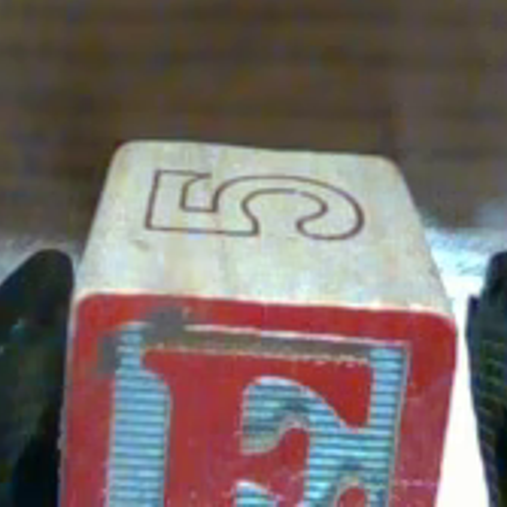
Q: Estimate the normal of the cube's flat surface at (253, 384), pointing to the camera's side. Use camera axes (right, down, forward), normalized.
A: (0.01, 0.38, -0.93)
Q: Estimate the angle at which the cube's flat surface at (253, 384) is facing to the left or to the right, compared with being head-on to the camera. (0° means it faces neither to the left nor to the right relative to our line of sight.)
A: 1 degree to the right
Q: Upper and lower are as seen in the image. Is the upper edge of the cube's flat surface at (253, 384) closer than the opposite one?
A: Yep
